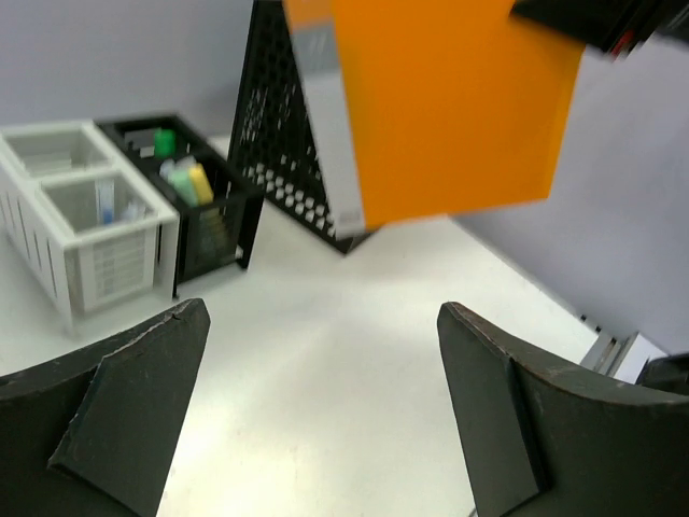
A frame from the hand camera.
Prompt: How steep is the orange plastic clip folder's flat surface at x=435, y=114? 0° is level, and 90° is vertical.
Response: 75 deg.

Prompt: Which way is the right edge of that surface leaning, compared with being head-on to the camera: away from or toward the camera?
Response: Away.

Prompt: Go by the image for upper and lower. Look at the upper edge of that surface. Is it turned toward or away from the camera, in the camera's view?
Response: Toward.

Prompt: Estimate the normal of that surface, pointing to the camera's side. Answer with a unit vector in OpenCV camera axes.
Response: [0.15, 0.46, -0.88]

